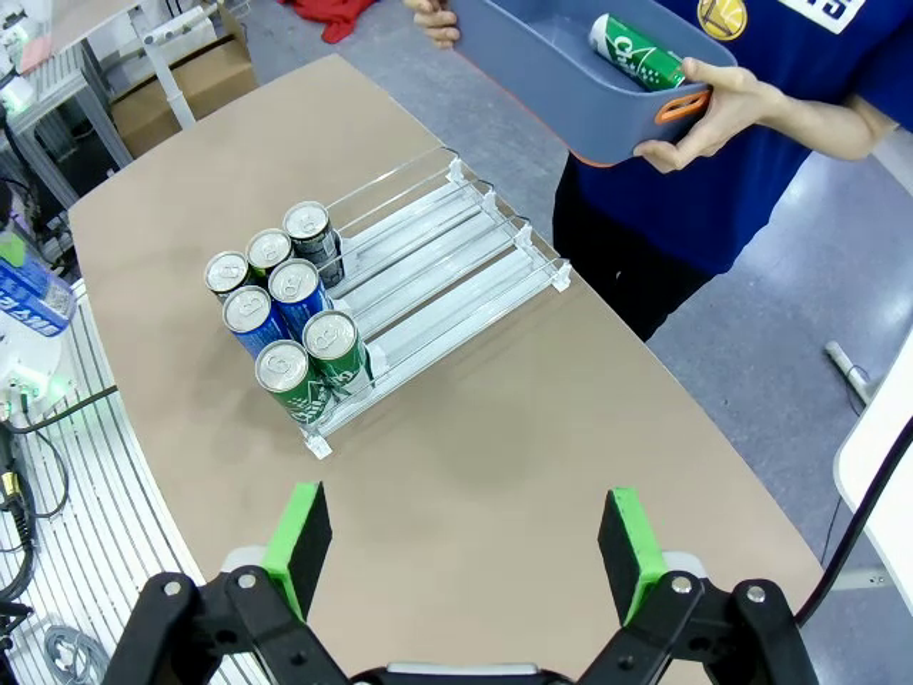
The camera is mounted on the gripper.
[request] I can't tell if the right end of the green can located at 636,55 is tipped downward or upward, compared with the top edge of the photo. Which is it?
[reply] downward
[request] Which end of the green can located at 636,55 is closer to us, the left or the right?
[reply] the right end
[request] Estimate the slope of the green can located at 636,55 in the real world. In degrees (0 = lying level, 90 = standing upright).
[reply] 3 degrees
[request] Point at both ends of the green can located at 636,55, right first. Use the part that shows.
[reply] 679,85 and 592,26
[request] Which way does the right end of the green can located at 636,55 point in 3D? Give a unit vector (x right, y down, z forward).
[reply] [0.54, 0.74, -0.40]
